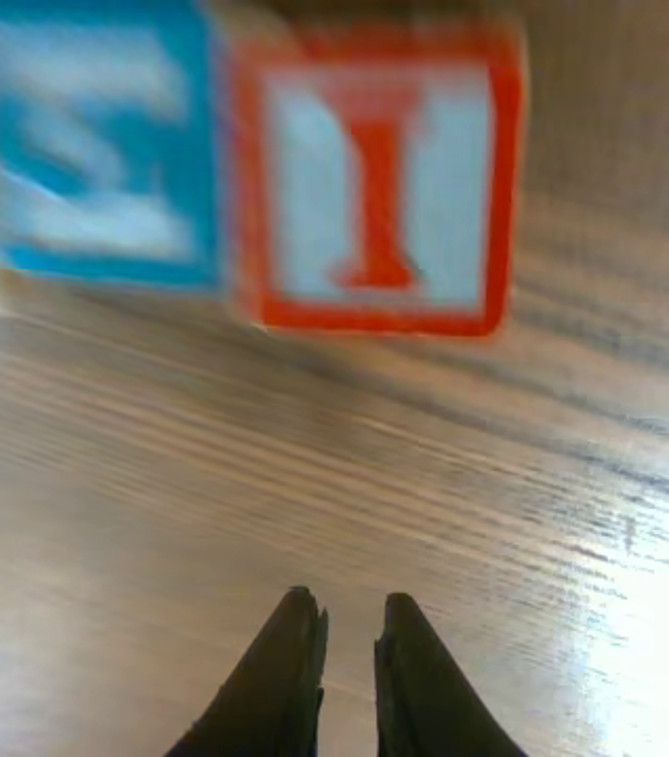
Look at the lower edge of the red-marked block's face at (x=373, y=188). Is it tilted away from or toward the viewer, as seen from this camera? away
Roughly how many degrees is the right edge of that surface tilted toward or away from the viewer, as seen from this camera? 10° toward
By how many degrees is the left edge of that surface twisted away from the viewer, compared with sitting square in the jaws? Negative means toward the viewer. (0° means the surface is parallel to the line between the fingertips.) 12
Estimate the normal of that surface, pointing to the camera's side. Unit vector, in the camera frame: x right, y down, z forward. (-0.23, 0.40, -0.89)
